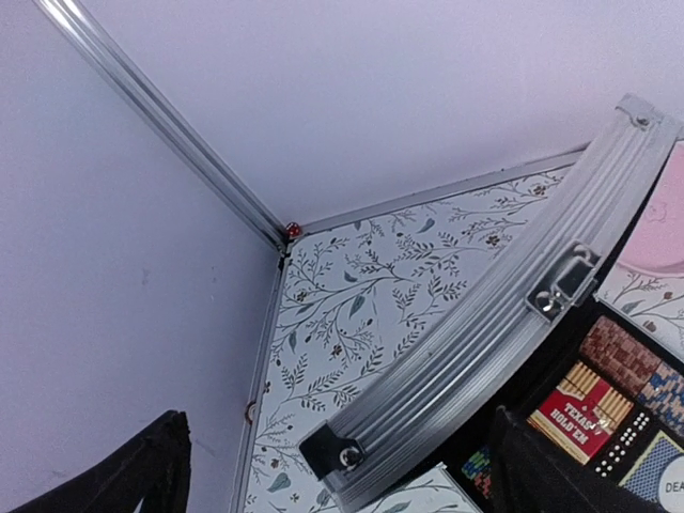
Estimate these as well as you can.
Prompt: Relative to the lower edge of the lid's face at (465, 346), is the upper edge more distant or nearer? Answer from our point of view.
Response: more distant

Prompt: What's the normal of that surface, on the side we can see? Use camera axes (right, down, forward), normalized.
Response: [-0.33, -0.42, -0.84]

